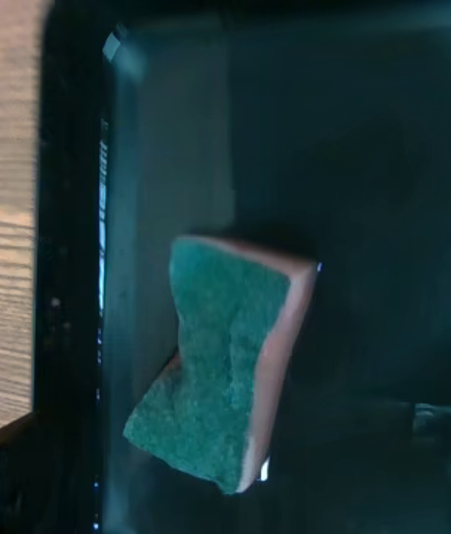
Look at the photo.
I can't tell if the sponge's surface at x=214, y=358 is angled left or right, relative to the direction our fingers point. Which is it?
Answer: Left
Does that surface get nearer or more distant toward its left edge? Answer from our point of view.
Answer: More distant
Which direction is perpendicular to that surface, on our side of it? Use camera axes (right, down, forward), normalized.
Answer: [-0.38, 0.05, -0.92]
